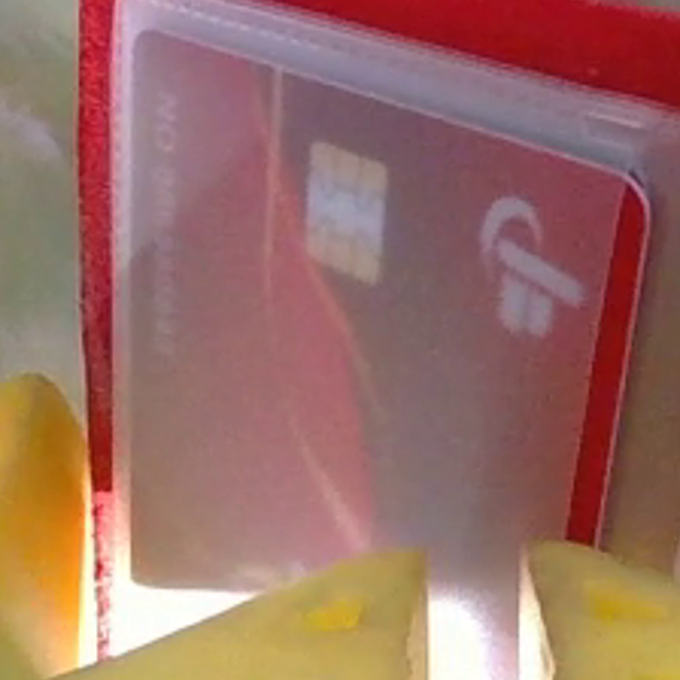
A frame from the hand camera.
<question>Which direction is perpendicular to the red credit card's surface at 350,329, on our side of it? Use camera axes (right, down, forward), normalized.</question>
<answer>(-0.67, 0.32, -0.67)</answer>
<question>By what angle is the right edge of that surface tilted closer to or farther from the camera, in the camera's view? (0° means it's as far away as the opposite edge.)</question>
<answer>44 degrees closer to the camera</answer>
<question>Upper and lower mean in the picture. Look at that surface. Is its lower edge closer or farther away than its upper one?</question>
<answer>Farther away</answer>
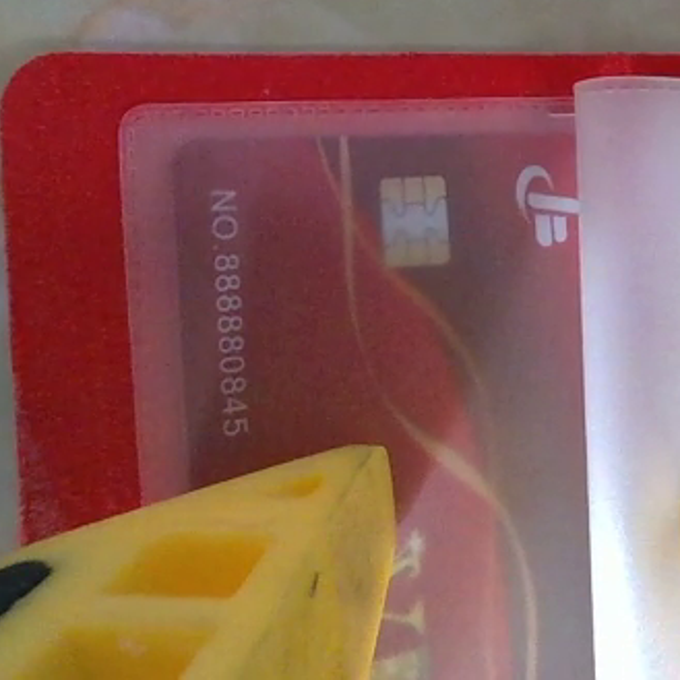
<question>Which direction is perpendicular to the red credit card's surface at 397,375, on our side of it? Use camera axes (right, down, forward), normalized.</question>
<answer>(0.13, 0.09, -0.99)</answer>
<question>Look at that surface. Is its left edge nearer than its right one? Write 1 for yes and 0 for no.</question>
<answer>1</answer>
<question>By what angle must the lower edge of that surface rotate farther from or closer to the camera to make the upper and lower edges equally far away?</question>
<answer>Turn it 7 degrees closer to the camera</answer>
